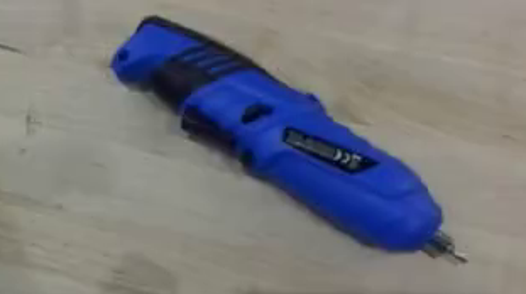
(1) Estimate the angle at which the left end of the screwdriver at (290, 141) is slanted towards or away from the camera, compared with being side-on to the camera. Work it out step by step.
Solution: Ends: left (128, 28); right (461, 261)
Axis, right to left (right, down, forward): (-0.80, -0.59, 0.12)
Result: Away from the camera by 6°.
